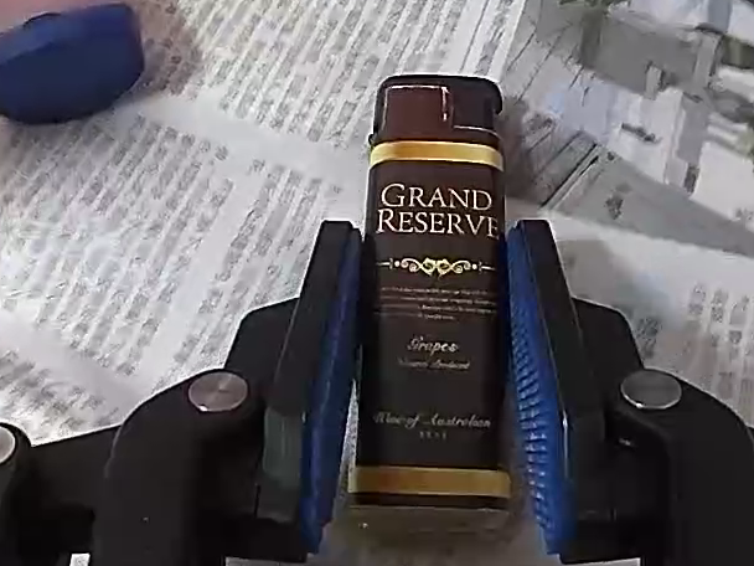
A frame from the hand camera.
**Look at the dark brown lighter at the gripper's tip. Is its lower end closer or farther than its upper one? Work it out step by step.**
Ends: lower (430, 511); upper (434, 75)
Axis, upper to lower (right, down, forward): (-0.05, 0.92, -0.38)
Result: closer

